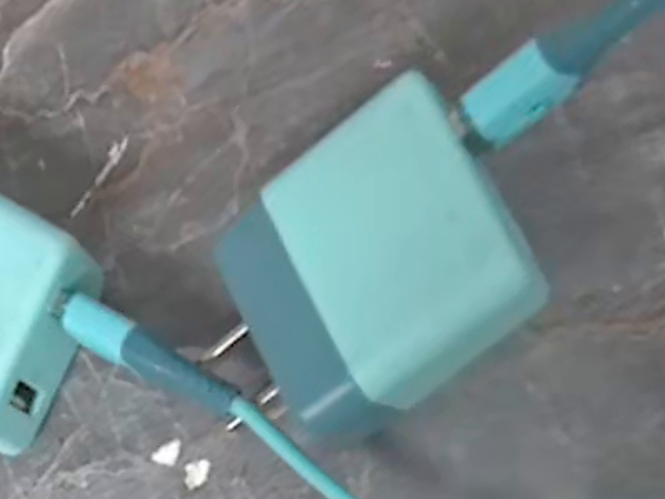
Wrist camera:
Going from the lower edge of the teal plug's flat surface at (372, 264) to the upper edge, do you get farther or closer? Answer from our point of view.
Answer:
farther
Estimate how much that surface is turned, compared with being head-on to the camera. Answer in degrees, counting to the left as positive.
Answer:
16
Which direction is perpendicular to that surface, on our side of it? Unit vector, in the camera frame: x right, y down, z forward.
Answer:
x=-0.31, y=-0.16, z=-0.94
